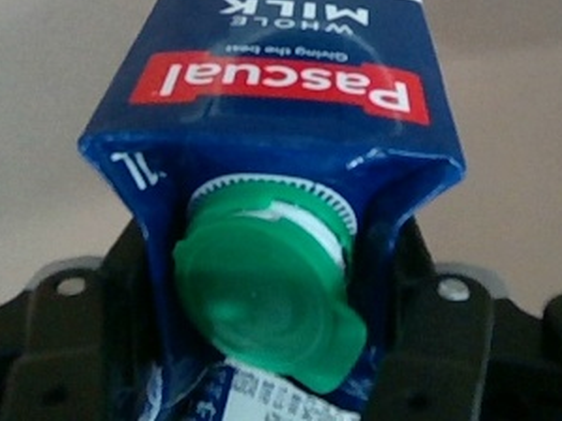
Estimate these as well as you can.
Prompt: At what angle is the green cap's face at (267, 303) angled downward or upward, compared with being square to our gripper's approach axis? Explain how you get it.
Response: Normal (right, down, forward): x=-0.25, y=0.54, z=-0.80
Fingers: x=0.06, y=-0.39, z=0.92
Result: Downward by 10°.

